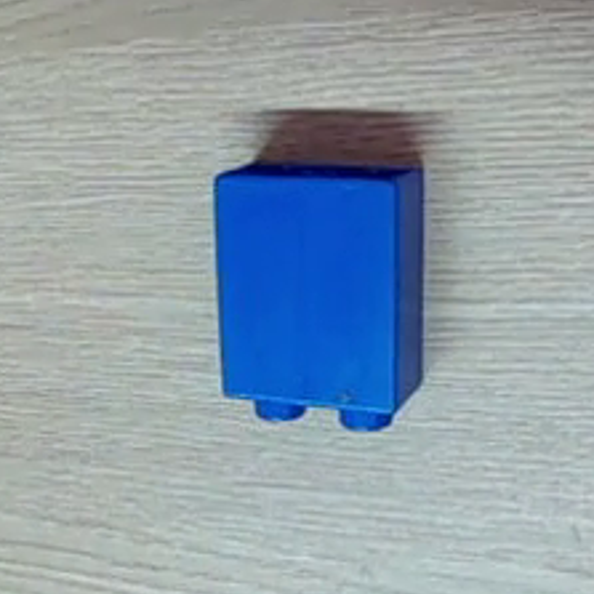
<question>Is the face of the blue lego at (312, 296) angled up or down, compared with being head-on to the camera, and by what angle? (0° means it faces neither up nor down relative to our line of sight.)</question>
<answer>16 deg down</answer>
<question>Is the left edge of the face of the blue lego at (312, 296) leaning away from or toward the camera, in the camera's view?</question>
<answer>away</answer>
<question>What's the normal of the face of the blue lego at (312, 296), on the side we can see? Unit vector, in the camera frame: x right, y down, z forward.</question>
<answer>x=-0.39, y=0.26, z=-0.89</answer>
